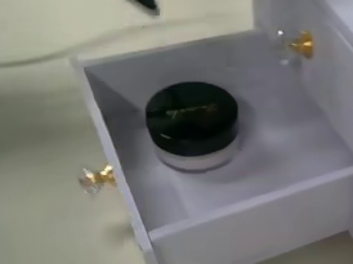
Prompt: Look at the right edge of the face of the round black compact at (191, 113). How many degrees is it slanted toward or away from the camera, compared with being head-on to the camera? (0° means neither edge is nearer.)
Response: toward by 7 deg

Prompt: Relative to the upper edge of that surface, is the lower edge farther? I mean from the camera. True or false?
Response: false

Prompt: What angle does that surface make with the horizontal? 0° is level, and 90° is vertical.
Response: 5 deg

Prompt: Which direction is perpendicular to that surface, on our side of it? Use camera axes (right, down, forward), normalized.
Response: x=-0.11, y=-0.67, z=-0.74

